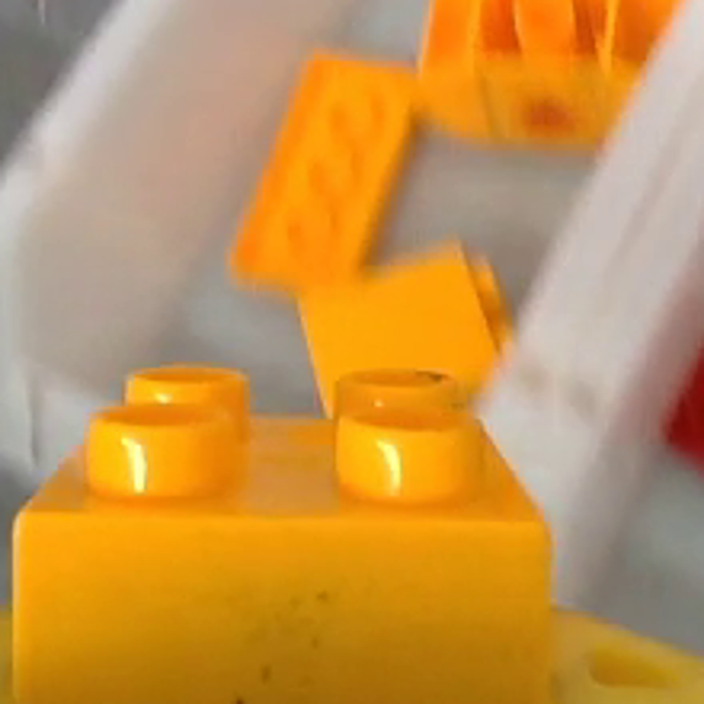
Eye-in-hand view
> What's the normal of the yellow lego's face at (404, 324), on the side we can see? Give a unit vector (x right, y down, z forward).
[-0.24, -0.34, -0.91]
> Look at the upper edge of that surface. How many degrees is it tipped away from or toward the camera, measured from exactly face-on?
Away by 22°
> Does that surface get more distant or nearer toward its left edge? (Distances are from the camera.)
More distant
